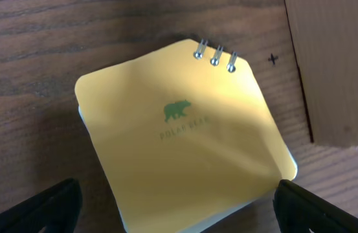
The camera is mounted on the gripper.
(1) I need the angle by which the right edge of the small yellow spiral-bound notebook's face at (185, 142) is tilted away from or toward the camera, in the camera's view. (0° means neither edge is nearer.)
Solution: 4 degrees away
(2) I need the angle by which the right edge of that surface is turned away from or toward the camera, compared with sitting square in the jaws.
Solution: 1 degree away
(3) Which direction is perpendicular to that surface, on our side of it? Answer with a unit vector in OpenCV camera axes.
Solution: (0.03, -0.15, -0.99)
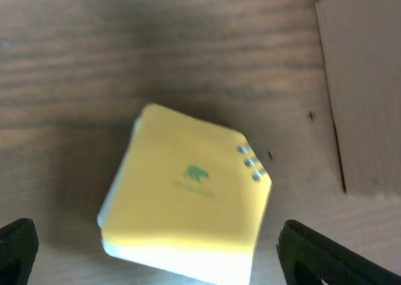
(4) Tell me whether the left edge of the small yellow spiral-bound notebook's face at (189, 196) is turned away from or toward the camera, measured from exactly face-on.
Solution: toward
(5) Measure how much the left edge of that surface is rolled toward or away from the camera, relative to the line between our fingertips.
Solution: 5 degrees toward
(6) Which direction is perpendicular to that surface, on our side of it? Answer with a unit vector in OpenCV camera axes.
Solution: (0.24, -0.35, -0.90)
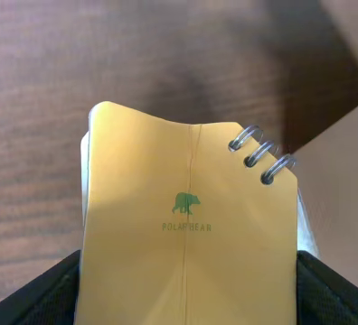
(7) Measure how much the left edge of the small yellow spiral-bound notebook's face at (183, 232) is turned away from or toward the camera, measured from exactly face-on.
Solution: 6 degrees toward
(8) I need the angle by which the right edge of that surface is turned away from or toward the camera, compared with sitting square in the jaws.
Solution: 7 degrees away
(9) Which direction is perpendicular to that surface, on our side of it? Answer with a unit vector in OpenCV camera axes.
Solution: (0.09, -0.22, -0.97)
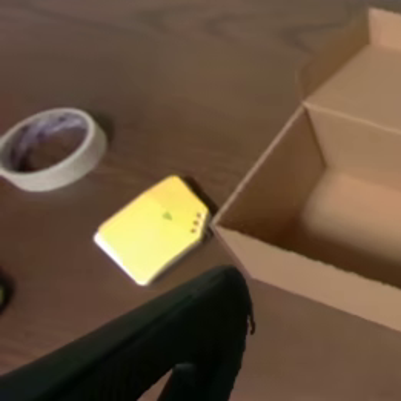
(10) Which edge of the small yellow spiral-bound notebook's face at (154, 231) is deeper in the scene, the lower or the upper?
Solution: upper
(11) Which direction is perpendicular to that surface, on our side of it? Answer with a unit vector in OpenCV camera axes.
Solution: (-0.39, -0.47, -0.79)
